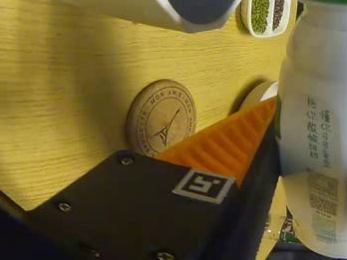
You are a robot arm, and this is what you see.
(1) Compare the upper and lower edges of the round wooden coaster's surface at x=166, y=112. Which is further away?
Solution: lower
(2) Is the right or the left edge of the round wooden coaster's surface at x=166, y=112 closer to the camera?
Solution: left
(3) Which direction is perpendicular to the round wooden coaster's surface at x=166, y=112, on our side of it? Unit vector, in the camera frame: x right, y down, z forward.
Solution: (0.77, 0.13, -0.62)
